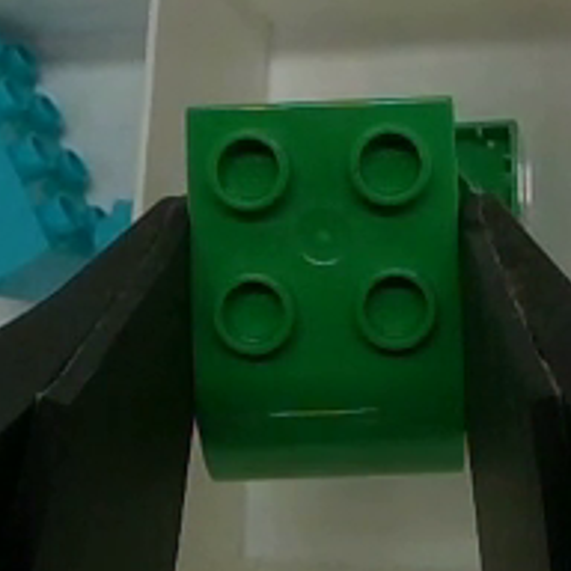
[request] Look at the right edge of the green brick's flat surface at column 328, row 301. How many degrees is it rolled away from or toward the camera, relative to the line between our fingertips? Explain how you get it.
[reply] Normal (right, down, forward): [-0.08, -0.02, -1.00]
Line between the fingertips: [1.00, 0.00, -0.08]
Result: 0°
